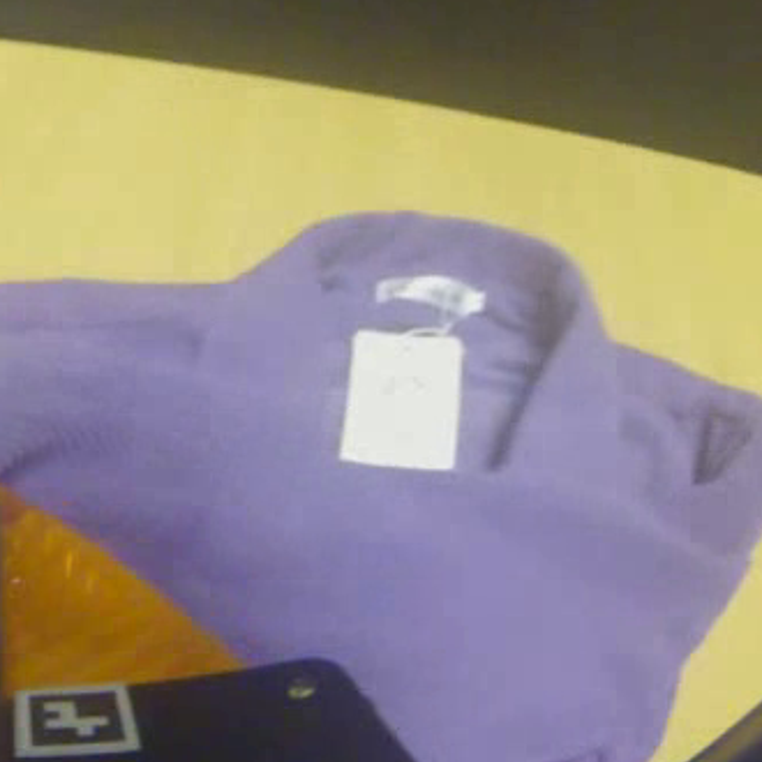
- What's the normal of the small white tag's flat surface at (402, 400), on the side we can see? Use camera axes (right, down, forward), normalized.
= [0.27, -0.50, -0.82]
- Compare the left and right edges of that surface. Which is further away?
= Right.
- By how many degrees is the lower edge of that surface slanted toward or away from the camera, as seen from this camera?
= 30° toward.
